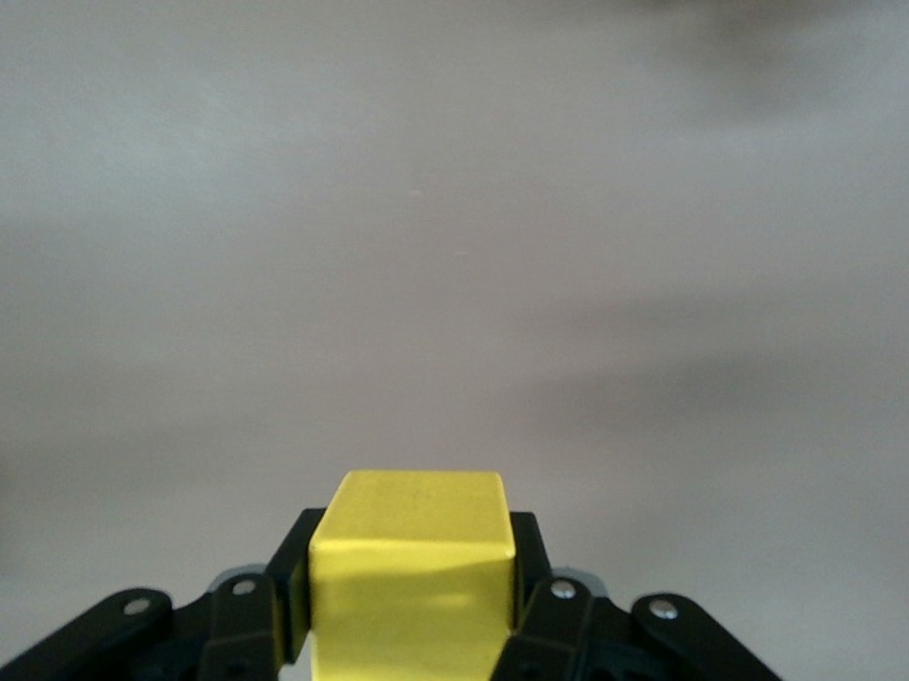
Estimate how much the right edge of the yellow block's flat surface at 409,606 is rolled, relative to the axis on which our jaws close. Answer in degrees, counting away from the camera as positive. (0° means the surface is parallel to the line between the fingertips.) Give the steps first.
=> Normal (right, down, forward): (0.00, 0.15, -0.99)
Line between the fingertips: (1.00, -0.01, 0.00)
Result: 0
